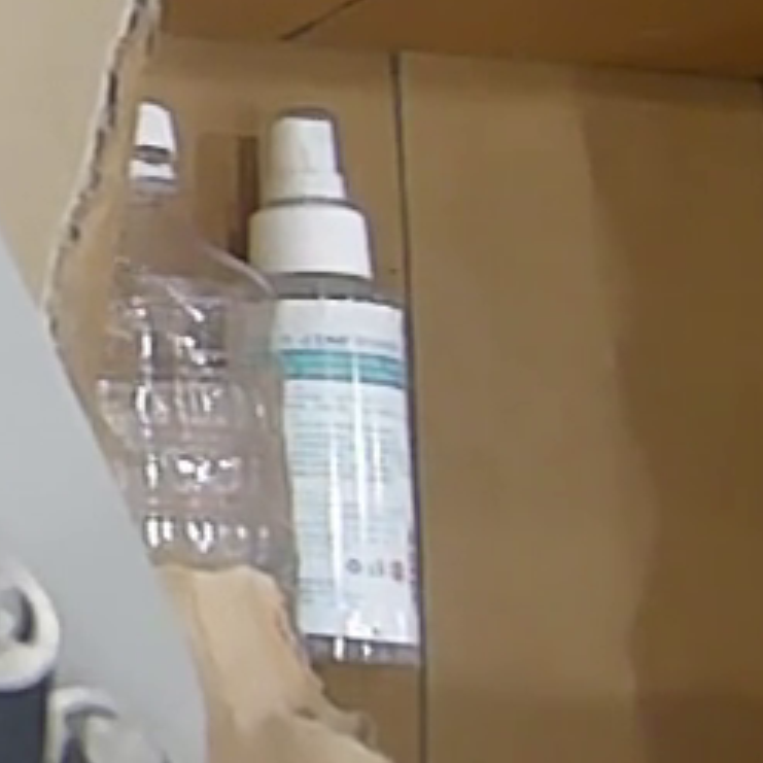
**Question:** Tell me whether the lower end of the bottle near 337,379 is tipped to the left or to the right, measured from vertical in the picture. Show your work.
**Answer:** Ends: lower 377,661; upper 294,112
Result: To the right.

